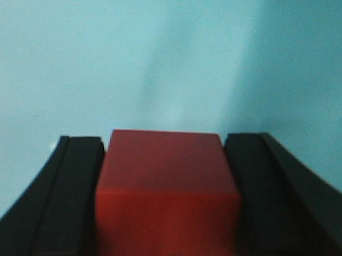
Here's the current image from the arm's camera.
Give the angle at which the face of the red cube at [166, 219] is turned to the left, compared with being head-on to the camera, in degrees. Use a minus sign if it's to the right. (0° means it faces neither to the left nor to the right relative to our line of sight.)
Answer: -4
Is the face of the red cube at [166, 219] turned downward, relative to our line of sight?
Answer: yes
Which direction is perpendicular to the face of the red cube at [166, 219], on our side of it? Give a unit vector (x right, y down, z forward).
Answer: [0.07, 0.44, -0.90]
